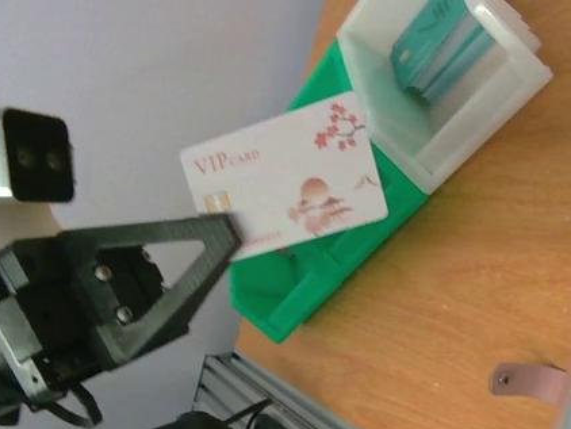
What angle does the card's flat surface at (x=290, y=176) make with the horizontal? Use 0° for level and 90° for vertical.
48 degrees
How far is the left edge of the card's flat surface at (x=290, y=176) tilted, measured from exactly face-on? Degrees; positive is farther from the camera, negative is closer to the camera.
17
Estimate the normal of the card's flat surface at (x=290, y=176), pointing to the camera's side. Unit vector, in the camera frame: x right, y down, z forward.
(-0.30, -0.01, -0.96)
